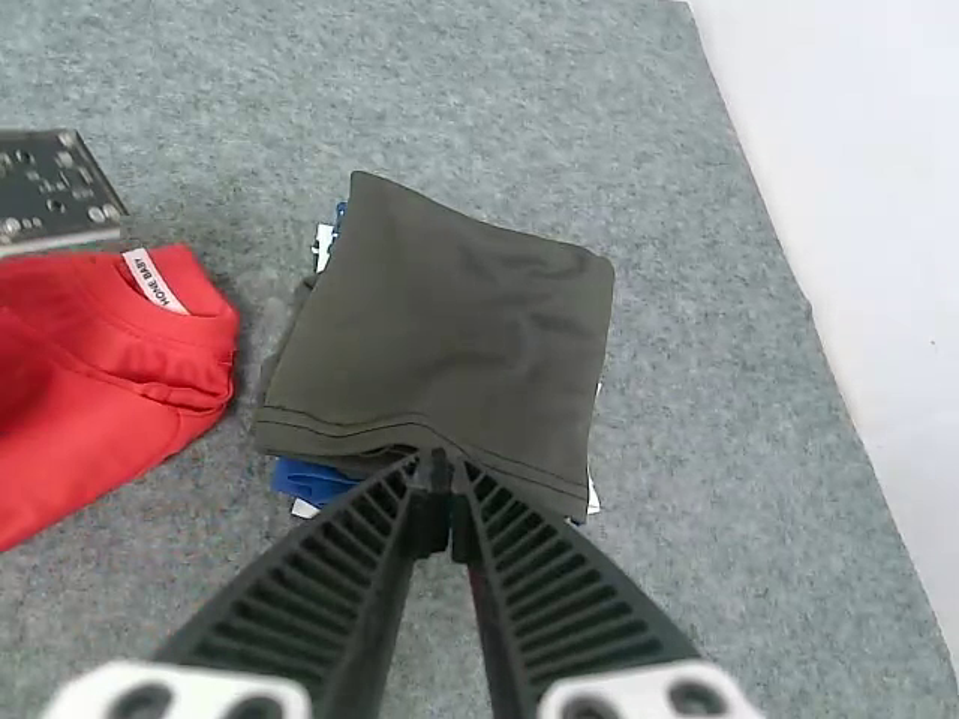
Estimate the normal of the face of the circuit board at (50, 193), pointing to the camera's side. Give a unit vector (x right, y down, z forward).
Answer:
[0.54, -0.45, -0.71]
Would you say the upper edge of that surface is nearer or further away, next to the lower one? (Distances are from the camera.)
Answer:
Further away.
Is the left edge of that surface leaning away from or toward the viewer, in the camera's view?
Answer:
Toward the viewer.
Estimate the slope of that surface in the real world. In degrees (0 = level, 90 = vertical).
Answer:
15 degrees.
